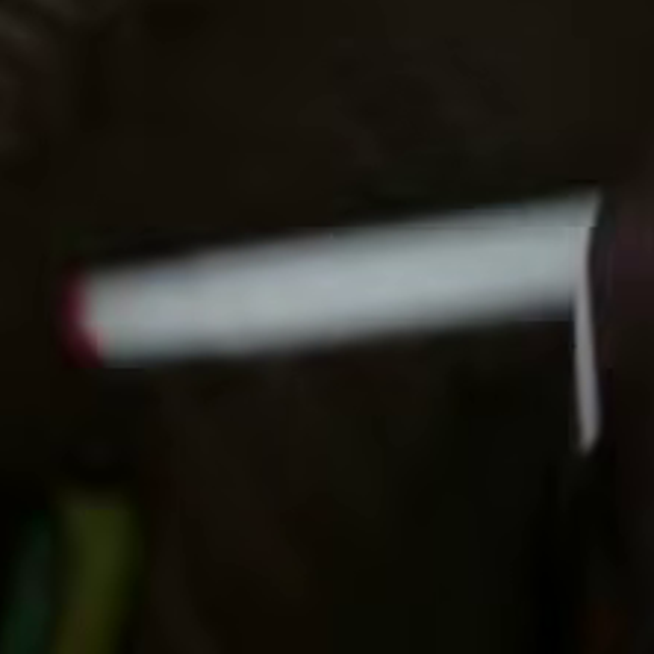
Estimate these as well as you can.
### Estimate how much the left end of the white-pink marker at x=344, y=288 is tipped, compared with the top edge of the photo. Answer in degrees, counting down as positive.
7

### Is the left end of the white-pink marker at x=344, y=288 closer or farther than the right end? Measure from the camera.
Farther.

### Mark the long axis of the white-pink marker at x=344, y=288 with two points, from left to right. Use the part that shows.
x=77, y=323 and x=600, y=255

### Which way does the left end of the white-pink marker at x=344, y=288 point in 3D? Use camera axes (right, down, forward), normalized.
(-0.94, 0.10, 0.33)

